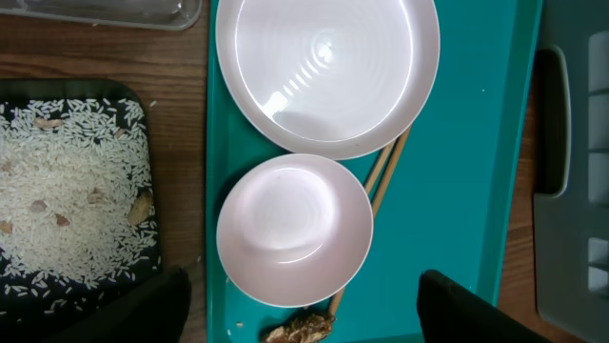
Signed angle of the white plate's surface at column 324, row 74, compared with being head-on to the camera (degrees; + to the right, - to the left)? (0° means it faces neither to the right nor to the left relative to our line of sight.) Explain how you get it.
Normal (right, down, forward): x=0.22, y=0.15, z=-0.96
Result: 17
